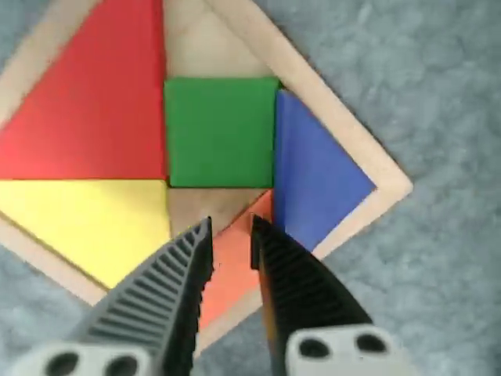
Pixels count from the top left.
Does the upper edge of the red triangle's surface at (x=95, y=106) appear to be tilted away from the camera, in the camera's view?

No

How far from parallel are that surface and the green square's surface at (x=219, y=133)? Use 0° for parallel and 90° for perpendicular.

1 degree

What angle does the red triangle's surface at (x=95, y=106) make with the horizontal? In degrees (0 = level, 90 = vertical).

2 degrees

